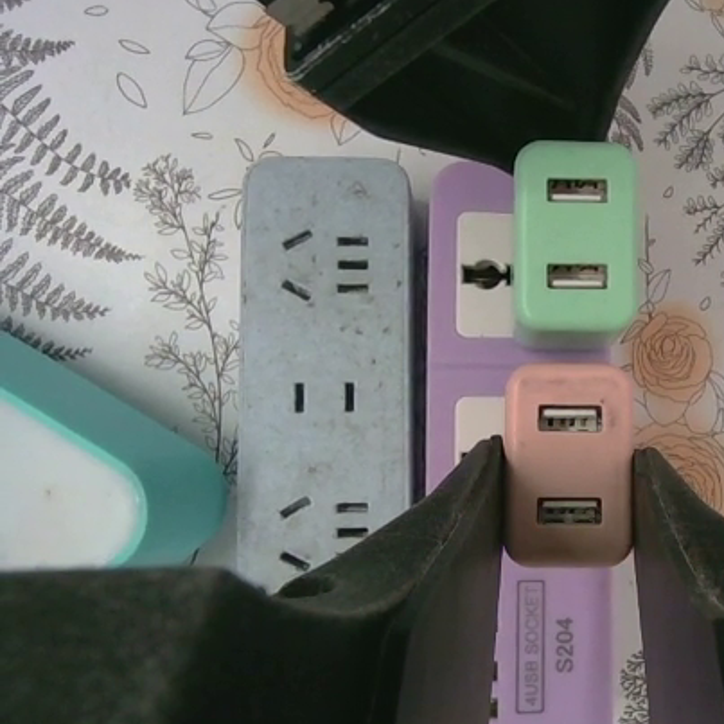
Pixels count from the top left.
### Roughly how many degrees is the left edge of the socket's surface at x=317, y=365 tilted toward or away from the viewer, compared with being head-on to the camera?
13° away from the viewer.

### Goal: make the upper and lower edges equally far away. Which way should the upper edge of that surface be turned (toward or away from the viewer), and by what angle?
Turn it 5° toward the viewer.

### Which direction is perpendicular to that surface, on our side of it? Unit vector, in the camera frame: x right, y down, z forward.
(-0.18, -0.10, -0.98)

